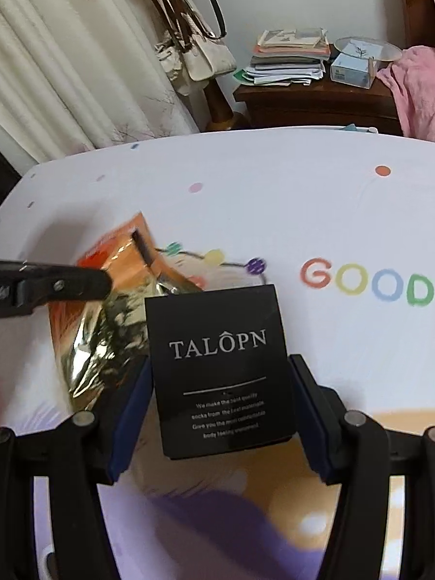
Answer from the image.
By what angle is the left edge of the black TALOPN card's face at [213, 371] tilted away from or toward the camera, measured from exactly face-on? toward the camera by 1 degree
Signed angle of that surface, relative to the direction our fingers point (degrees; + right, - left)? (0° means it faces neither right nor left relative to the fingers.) 2
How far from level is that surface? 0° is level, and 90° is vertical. 22 degrees
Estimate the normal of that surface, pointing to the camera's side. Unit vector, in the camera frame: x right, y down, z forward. [0.03, -0.36, -0.93]
